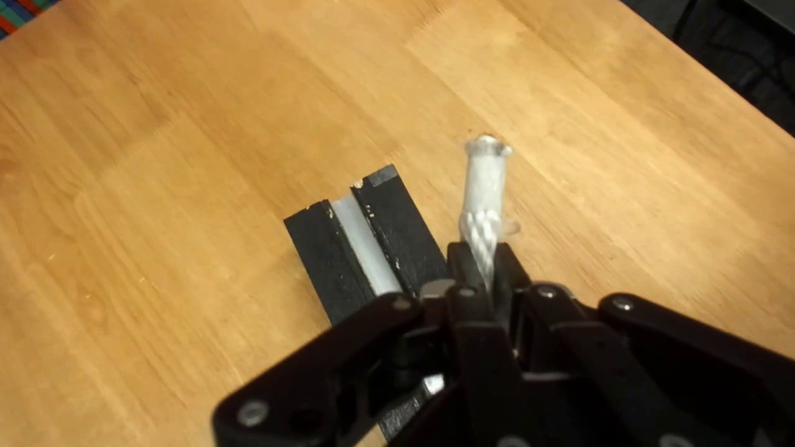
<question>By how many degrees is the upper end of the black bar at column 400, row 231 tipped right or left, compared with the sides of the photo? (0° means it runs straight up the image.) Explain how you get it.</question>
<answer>Ends: upper column 370, row 174; lower column 431, row 288
Result: 28° left</answer>
